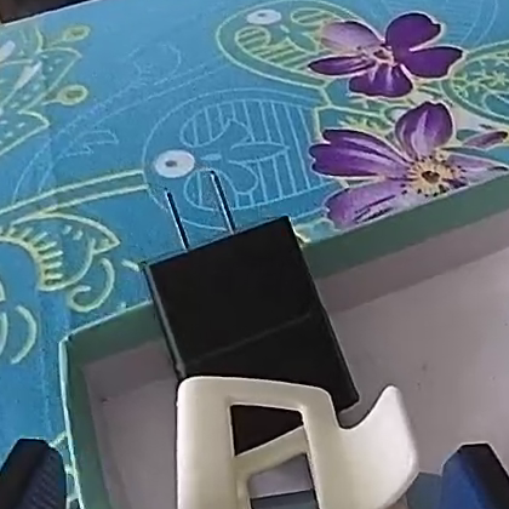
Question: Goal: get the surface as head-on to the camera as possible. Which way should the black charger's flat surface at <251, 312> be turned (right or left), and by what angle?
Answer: turn it 10 degrees left

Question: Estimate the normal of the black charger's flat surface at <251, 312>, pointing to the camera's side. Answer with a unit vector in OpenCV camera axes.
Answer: (0.18, -0.04, -0.98)

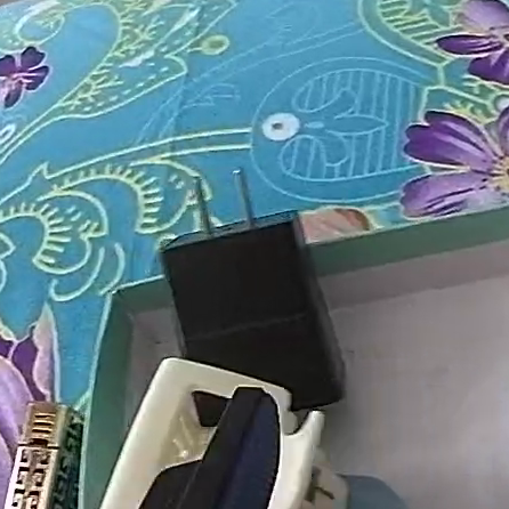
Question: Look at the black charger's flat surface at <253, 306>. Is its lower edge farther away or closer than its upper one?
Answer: farther away

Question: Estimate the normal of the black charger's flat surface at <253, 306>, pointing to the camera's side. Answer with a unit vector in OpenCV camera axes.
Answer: (-0.15, 0.11, -0.98)

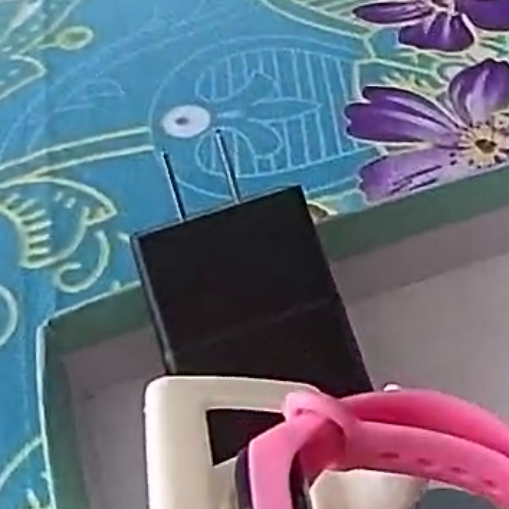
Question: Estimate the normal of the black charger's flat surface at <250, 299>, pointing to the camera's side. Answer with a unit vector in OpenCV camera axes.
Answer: (0.12, -0.02, -0.99)

